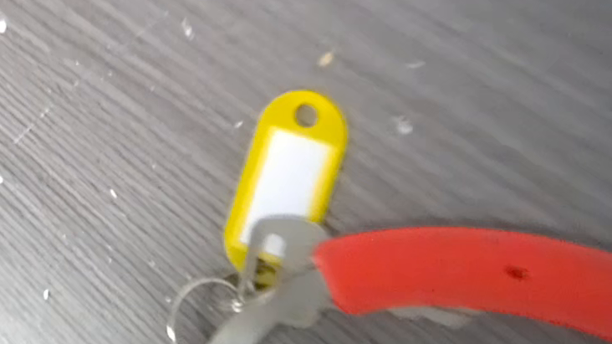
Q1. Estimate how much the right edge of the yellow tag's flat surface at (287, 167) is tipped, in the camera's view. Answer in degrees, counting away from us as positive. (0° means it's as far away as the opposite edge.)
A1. 3

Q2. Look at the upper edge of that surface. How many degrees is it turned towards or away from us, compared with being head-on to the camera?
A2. away from us by 8 degrees

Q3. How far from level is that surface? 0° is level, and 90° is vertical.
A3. 1 degree

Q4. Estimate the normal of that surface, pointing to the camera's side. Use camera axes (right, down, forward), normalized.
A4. [0.08, -0.13, -0.99]

